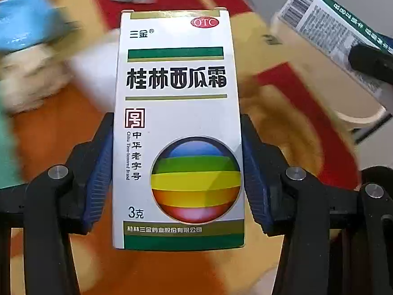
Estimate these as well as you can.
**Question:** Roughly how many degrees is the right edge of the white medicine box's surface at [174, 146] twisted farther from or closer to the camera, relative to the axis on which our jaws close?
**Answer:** Closer to the camera by 4 deg

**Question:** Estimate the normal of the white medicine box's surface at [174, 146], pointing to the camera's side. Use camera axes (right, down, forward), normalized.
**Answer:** [0.02, -0.08, -1.00]

